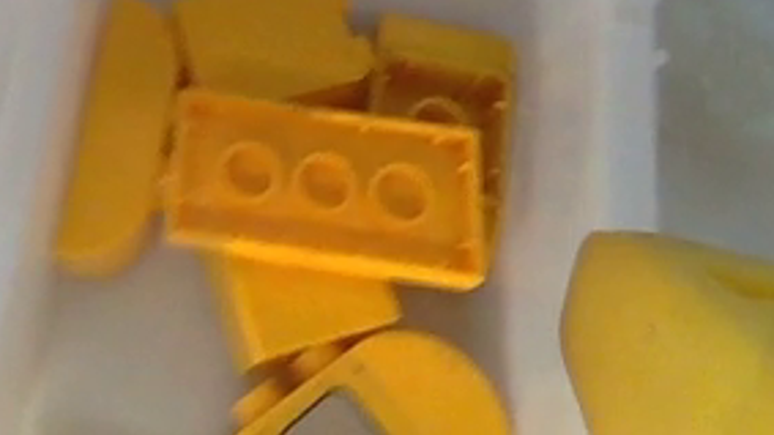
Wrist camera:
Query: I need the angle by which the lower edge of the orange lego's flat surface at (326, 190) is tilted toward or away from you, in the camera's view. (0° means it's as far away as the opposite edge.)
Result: Toward by 16 degrees.
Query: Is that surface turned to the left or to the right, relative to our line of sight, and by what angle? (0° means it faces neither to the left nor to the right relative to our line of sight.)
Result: Right by 15 degrees.
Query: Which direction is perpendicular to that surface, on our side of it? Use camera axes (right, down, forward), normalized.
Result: x=0.29, y=-0.25, z=-0.92
